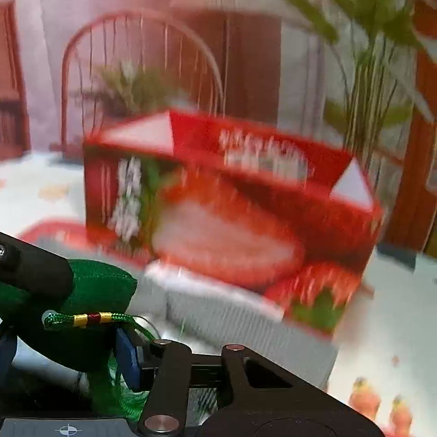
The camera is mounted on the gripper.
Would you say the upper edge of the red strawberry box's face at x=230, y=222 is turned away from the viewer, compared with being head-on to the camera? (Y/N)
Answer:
N
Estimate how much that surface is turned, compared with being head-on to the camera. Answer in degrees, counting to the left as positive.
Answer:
17
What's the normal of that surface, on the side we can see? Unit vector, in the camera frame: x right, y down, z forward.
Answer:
(-0.31, 0.38, -0.87)
